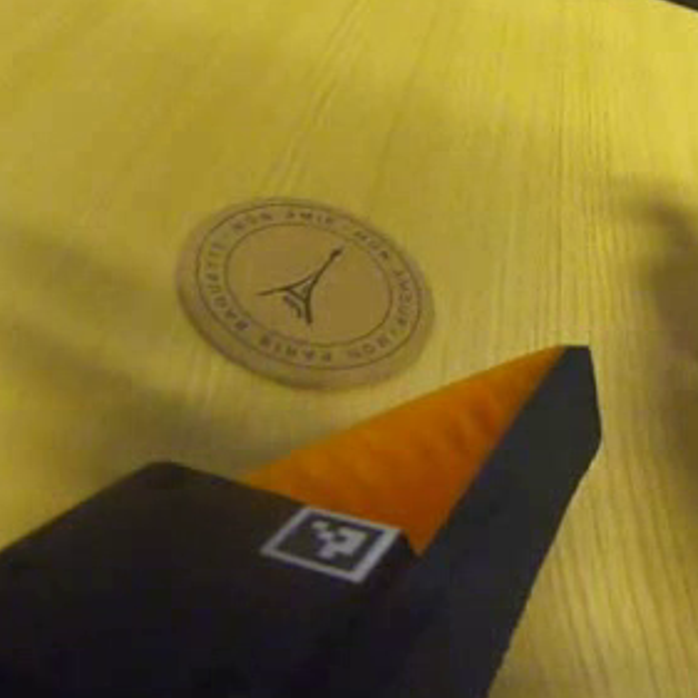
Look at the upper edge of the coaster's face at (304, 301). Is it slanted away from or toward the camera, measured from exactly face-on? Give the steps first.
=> Normal (right, down, forward): [0.13, -0.51, -0.85]
Result: Away from the camera
